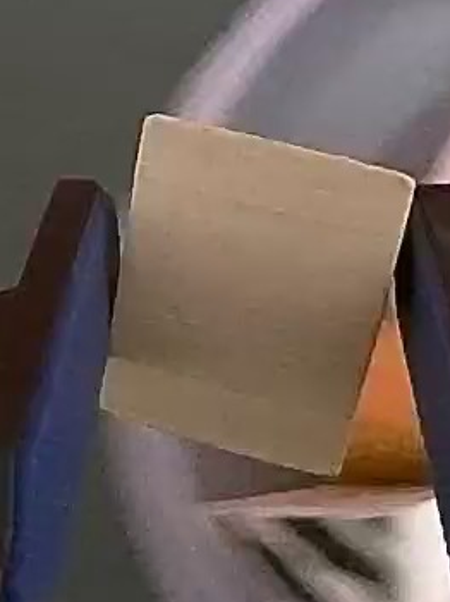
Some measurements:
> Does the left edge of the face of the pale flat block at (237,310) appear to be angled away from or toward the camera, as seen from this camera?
away
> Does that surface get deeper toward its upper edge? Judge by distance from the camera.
no
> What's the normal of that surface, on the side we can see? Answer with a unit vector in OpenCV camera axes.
x=-0.34, y=0.40, z=-0.85
